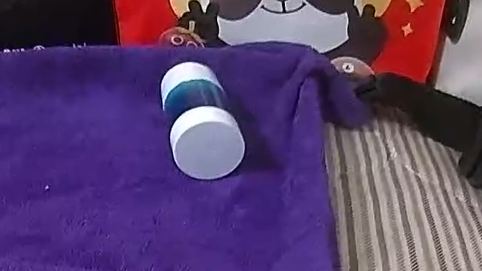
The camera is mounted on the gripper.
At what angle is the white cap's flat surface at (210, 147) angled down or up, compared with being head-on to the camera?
Down by 29 degrees.
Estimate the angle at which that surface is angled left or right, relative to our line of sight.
Right by 8 degrees.
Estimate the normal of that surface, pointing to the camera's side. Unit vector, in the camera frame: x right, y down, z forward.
[0.18, 0.46, -0.87]
